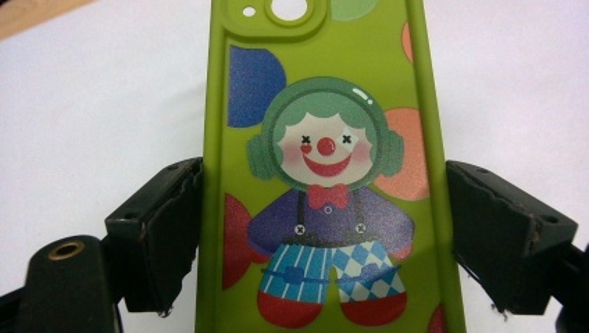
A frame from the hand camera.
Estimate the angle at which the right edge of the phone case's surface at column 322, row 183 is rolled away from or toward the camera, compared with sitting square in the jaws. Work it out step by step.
Normal (right, down, forward): (0.01, -0.21, -0.98)
Line between the fingertips: (1.00, 0.00, 0.00)
Result: 0°
